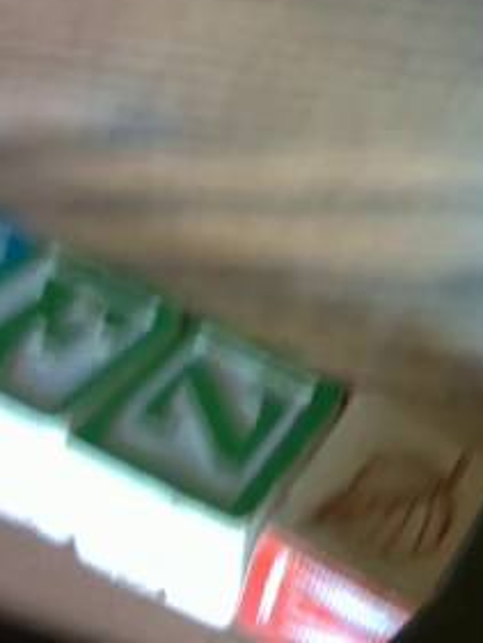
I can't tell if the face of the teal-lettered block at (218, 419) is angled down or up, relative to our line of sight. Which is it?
Up
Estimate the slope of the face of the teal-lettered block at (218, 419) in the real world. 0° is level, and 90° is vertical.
89°
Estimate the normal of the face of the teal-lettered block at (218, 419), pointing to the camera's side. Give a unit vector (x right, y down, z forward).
(0.02, -0.65, -0.76)
